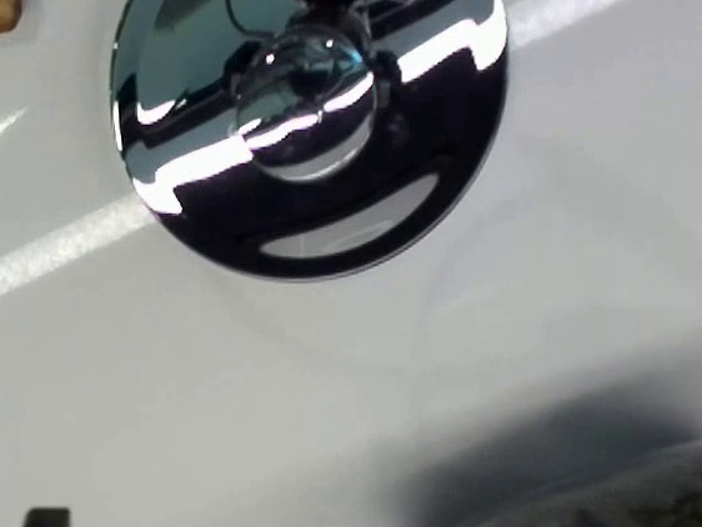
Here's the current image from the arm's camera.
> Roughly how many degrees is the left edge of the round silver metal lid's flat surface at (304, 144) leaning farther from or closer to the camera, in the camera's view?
0 degrees
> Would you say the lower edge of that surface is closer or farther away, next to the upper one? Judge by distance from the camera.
farther away
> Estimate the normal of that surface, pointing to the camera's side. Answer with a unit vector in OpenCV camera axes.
x=0.05, y=0.34, z=-0.94
